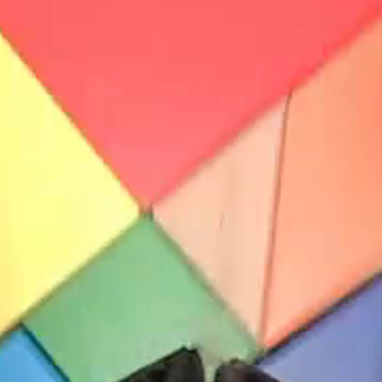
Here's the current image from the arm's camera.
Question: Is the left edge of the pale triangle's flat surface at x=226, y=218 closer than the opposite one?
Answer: no

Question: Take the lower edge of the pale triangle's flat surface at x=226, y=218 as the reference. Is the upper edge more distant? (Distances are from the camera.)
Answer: no

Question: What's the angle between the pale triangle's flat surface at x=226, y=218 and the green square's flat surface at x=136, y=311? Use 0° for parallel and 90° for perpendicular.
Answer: 1°

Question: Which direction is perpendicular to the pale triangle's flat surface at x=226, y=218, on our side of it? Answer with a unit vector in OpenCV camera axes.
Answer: (-0.29, 0.15, -0.95)

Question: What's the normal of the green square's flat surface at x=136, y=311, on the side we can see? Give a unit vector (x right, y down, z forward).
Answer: (-0.30, 0.15, -0.94)

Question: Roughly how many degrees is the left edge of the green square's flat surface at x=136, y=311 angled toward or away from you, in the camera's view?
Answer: 21° away

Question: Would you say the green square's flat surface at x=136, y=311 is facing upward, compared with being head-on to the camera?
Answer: no

